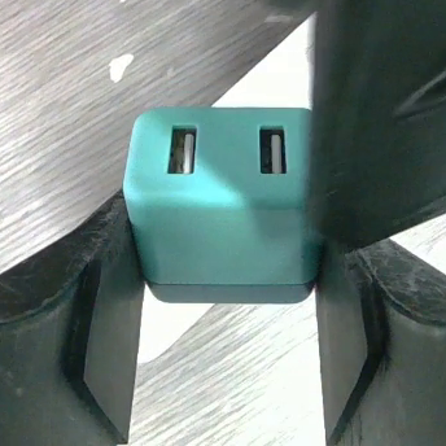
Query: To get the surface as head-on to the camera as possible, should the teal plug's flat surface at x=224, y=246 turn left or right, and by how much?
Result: turn it 5° right
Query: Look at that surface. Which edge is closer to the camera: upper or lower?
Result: the upper edge
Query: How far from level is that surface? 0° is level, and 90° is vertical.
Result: 46°
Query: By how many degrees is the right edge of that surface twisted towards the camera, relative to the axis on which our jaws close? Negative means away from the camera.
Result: 2
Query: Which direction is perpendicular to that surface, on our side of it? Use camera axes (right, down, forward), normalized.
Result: [-0.06, 0.77, -0.63]
